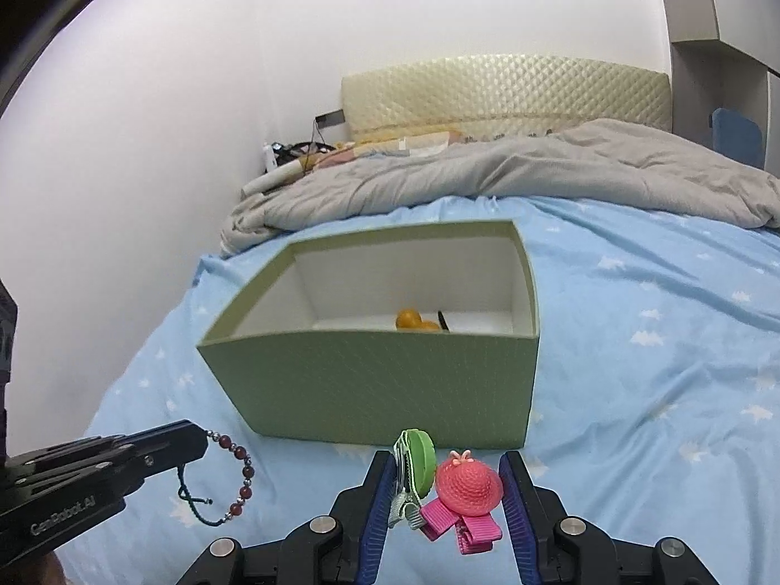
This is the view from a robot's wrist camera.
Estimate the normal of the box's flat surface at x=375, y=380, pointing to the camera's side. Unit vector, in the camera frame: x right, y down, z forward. (-0.24, 0.48, -0.84)
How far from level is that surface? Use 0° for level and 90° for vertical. 86°
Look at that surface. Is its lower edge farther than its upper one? Yes
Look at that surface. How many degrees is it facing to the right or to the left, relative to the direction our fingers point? 8° to the left
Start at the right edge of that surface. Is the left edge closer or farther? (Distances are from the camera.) Farther
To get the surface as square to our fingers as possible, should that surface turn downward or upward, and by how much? Turn it 27° upward
